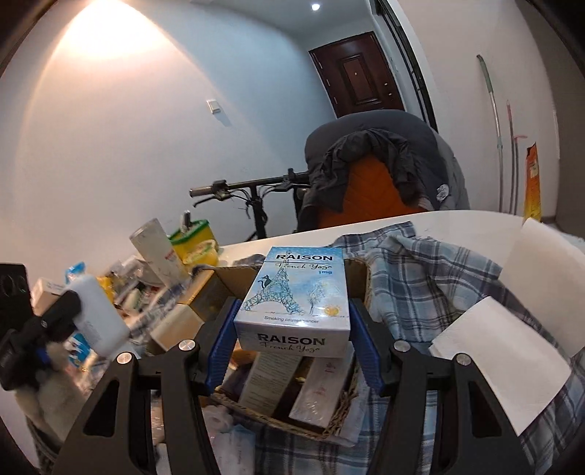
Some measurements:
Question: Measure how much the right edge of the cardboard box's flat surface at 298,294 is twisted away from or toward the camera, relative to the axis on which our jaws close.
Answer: 0°.

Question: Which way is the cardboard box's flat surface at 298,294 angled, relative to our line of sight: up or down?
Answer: Up.

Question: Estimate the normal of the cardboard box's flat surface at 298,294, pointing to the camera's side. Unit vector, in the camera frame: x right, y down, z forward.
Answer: x=0.01, y=-0.89, z=-0.46

